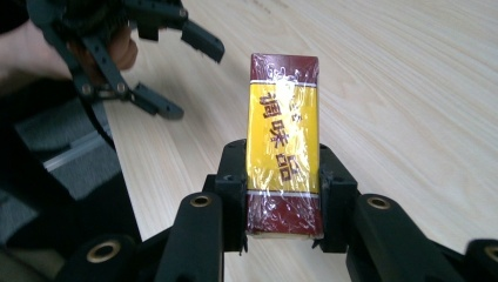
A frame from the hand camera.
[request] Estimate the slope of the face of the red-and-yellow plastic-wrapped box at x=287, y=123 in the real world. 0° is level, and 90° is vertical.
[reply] 20 deg
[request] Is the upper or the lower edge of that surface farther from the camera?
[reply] upper
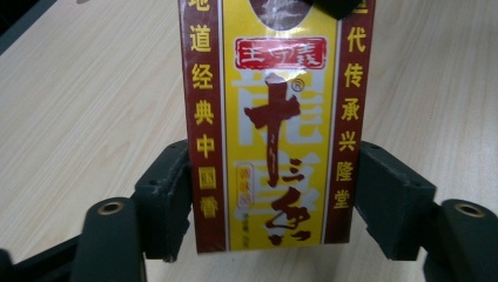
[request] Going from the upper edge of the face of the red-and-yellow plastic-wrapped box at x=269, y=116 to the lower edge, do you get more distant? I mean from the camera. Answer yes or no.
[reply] yes
